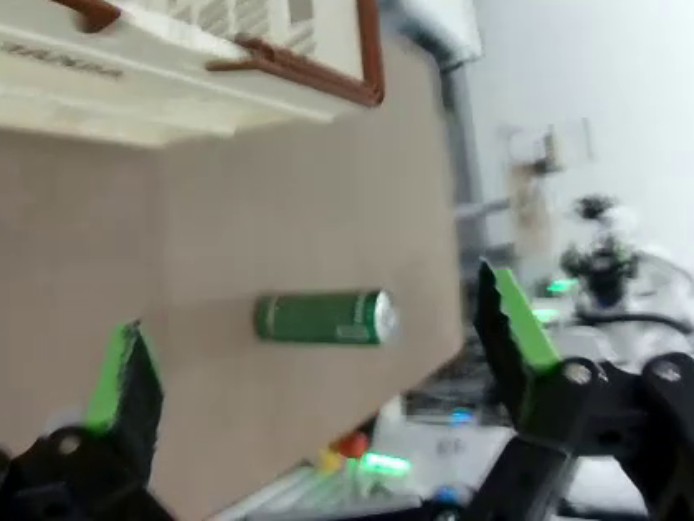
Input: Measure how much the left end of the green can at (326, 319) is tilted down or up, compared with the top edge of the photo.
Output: 0 degrees.
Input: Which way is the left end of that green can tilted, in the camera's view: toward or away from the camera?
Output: Away from the camera.
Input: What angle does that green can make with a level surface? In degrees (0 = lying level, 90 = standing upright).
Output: 83 degrees.
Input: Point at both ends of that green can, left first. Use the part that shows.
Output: (255, 318) and (397, 318)
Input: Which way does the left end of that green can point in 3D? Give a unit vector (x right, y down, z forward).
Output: [-0.84, 0.06, 0.54]
